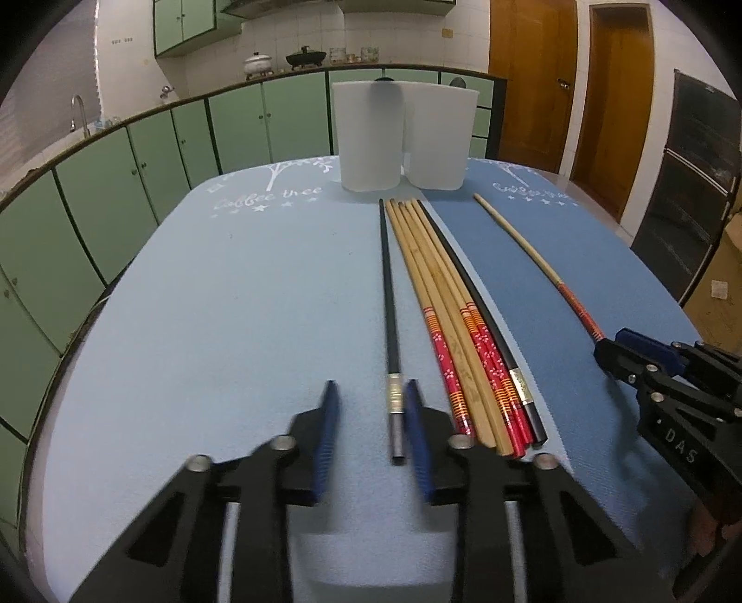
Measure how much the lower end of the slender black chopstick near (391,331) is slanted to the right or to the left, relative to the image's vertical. 4° right
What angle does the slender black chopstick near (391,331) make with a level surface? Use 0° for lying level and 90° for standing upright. 0°
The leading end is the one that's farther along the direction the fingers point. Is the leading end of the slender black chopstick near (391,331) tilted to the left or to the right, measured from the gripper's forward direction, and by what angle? 0°
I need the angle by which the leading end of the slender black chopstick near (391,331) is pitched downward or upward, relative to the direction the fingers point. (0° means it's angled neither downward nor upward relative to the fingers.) 32° up
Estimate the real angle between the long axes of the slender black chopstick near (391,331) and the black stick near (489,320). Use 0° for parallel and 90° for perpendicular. 7°
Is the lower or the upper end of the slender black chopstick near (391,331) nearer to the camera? lower
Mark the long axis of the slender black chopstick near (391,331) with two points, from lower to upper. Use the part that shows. (398,464) and (381,199)
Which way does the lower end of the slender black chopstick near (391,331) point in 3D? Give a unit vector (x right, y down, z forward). (0.00, 0.70, -0.72)
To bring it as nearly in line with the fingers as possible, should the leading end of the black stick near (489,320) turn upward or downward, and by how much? turn it 31° down
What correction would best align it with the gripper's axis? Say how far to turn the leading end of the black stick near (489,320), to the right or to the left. turn it 8° right
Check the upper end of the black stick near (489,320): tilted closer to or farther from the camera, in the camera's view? farther
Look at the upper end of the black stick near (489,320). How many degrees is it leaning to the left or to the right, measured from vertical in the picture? 27° left
